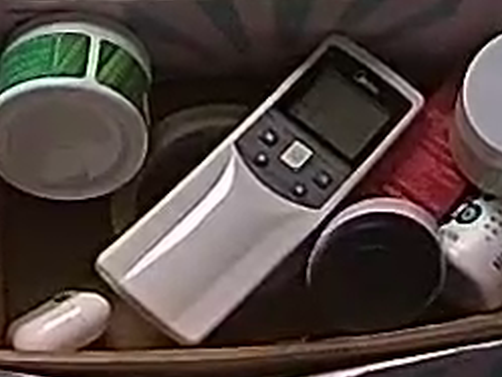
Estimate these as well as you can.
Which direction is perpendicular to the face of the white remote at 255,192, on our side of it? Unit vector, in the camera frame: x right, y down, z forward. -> (0.16, -0.32, -0.93)
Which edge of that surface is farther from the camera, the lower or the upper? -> Upper.
